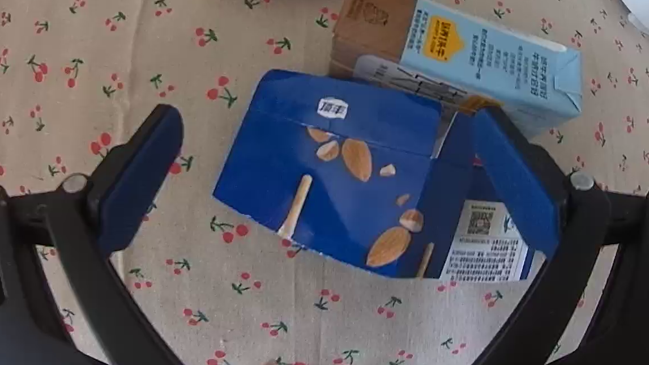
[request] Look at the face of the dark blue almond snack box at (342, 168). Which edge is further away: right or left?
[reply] Left
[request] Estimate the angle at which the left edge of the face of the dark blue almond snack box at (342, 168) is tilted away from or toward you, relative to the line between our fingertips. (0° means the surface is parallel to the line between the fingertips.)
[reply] Away by 24 deg
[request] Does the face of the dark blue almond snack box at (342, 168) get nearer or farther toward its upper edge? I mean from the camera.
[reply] Farther
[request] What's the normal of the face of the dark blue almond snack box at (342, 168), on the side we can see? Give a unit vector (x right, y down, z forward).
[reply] (-0.39, -0.12, -0.91)
